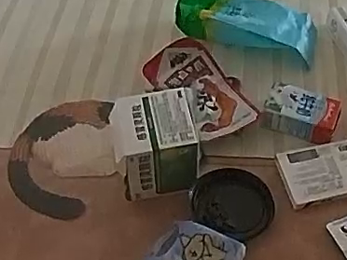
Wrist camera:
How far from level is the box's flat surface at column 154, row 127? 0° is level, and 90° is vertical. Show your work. Normal (right, down, forward): (0.07, -0.59, -0.81)
Up: (-0.03, -0.60, -0.80)
Result: 6°
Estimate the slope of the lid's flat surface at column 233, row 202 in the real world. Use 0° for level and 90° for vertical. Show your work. Normal (right, down, forward): (-0.04, -0.60, -0.80)
Up: (-0.03, -0.60, -0.80)
Result: 1°
